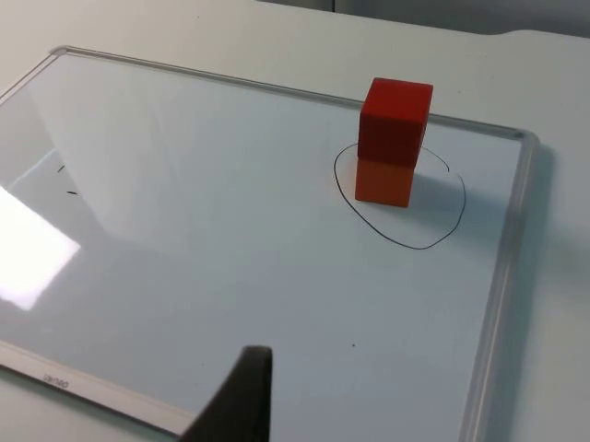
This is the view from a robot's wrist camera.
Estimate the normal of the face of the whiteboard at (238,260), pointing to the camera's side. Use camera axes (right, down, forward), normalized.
x=-0.05, y=-0.68, z=-0.73
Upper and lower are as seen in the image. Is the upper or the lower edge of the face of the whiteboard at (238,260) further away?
the upper edge
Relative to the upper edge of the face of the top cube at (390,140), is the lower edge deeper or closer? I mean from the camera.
deeper
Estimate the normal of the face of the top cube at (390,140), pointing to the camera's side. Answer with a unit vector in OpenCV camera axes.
x=-0.26, y=0.73, z=-0.63
